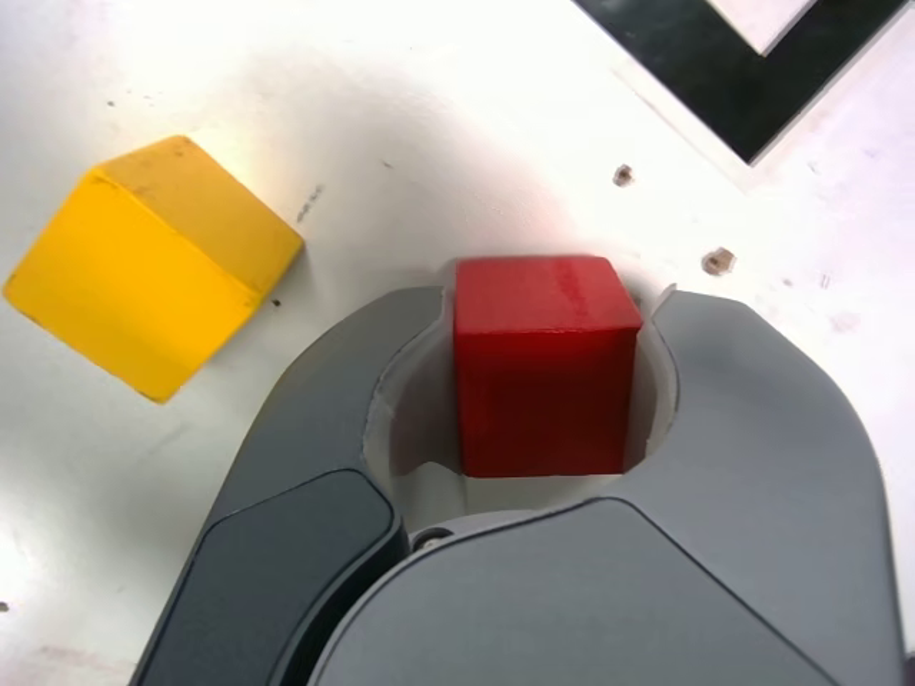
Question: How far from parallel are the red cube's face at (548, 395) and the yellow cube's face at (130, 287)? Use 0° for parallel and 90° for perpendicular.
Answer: 5 deg

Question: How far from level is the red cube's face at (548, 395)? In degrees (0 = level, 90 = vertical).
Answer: 5 deg

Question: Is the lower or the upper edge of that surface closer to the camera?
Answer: The upper edge

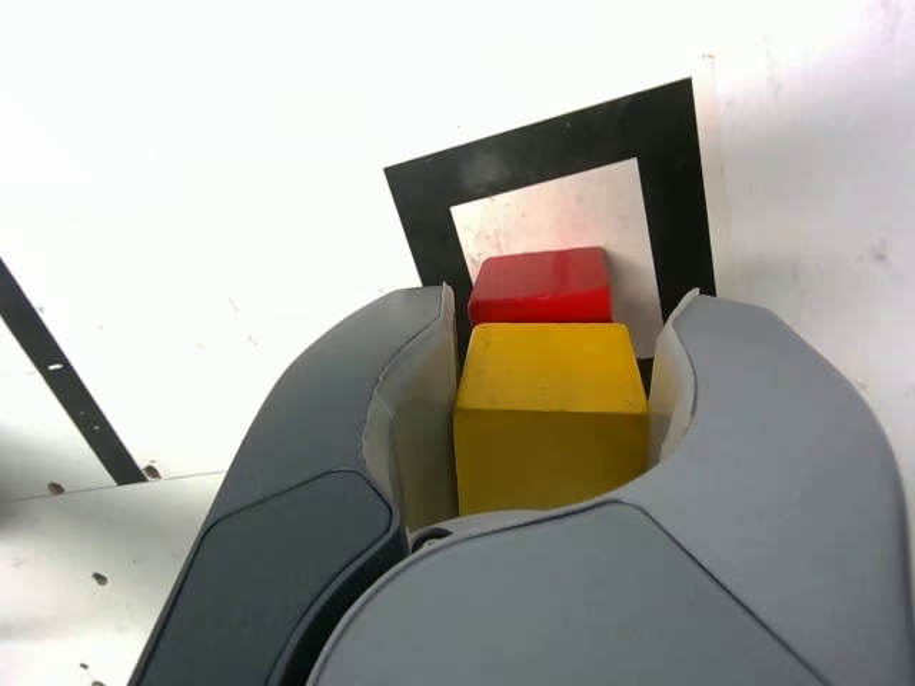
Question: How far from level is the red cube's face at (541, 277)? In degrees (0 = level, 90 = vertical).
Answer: 89 deg

